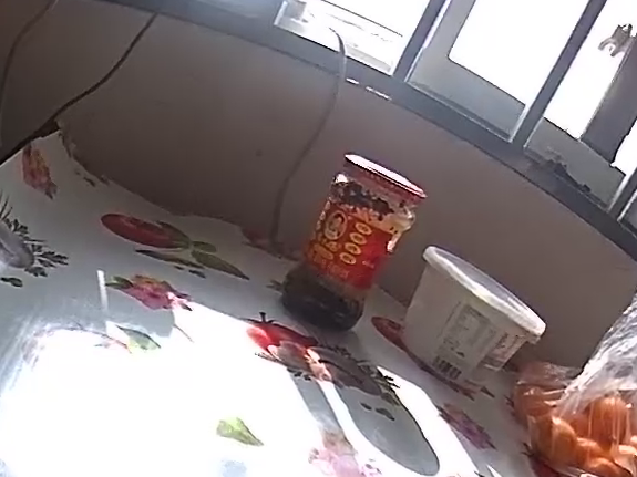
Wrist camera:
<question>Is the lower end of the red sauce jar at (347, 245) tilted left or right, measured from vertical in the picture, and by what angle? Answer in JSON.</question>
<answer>{"direction": "left", "degrees": 25}</answer>
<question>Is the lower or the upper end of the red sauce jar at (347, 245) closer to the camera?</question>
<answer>Upper</answer>
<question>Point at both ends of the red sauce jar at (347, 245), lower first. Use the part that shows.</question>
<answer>(310, 325) and (384, 165)</answer>
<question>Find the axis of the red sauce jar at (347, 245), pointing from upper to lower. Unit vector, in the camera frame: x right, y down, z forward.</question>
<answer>x=-0.40, y=0.89, z=0.20</answer>
